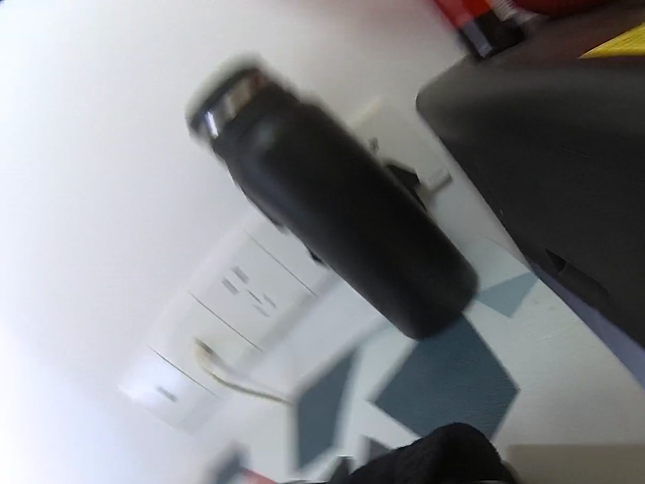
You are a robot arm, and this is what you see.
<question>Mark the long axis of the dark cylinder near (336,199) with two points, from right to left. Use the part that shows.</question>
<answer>(455,318) and (211,90)</answer>
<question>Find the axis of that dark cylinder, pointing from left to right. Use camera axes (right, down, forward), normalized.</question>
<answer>[0.73, 0.66, 0.20]</answer>
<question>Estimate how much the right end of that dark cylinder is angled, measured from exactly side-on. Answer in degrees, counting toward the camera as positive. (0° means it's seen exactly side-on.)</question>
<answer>-10</answer>
